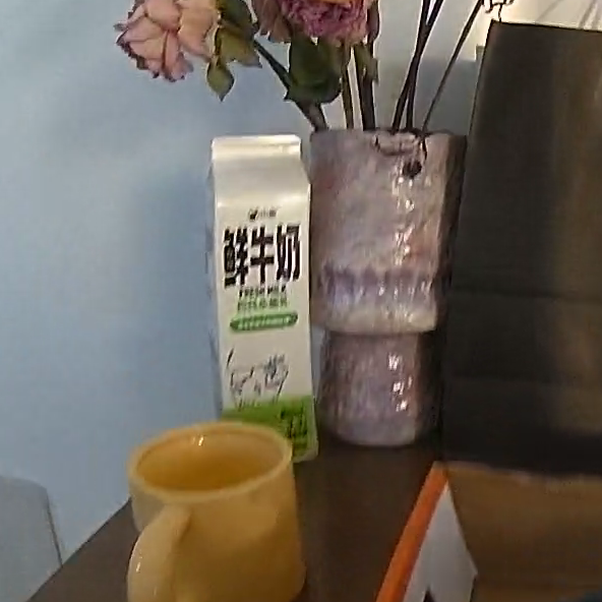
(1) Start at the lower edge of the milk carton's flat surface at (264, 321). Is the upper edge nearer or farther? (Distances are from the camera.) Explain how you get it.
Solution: Normal (right, down, forward): (0.25, 0.18, -0.95)
Result: nearer
